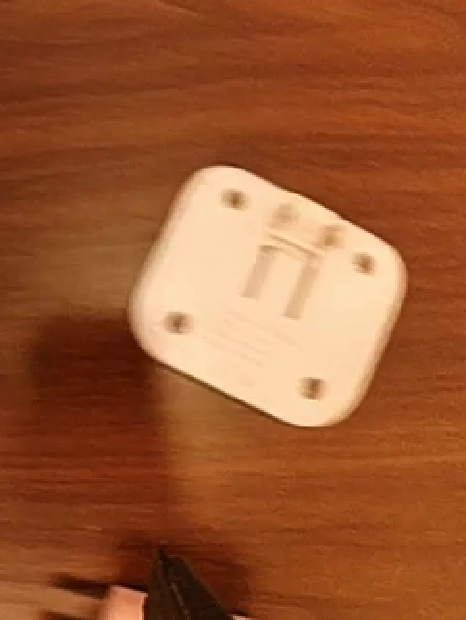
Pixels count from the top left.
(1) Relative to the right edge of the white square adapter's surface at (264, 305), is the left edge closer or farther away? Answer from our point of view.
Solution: closer
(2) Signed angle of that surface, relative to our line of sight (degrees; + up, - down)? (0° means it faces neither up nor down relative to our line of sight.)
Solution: 5
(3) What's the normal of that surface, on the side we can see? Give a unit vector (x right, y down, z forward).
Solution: [0.17, -0.07, -0.98]
